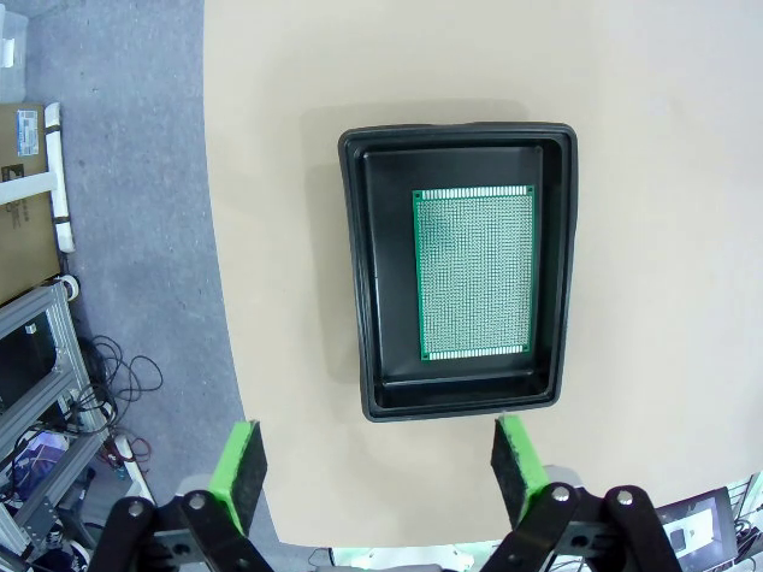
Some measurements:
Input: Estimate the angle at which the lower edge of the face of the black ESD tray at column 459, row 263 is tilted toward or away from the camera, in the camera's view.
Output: 17° away
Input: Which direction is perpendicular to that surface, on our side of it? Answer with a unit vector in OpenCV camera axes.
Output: (-0.01, 0.33, -0.94)
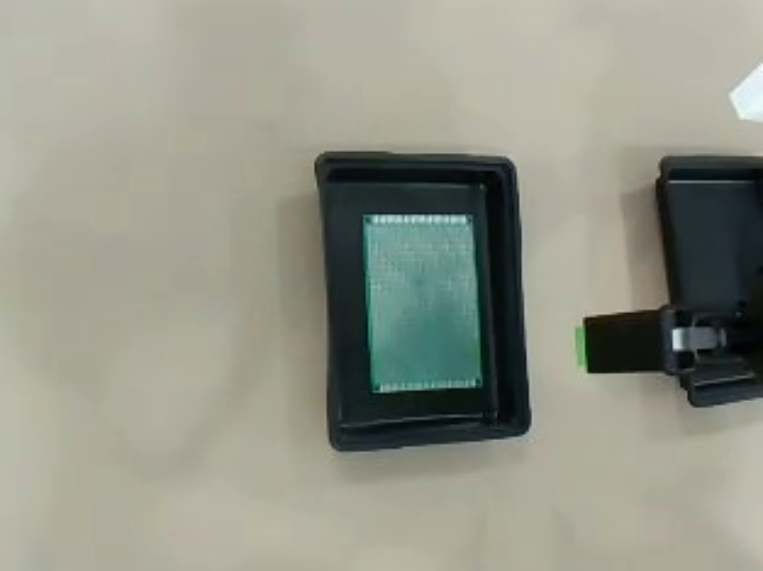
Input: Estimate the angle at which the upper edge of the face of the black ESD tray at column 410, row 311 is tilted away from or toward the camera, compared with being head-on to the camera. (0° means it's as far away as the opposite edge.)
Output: 4° away
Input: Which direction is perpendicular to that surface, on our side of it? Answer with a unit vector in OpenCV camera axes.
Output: (0.26, -0.10, -0.96)
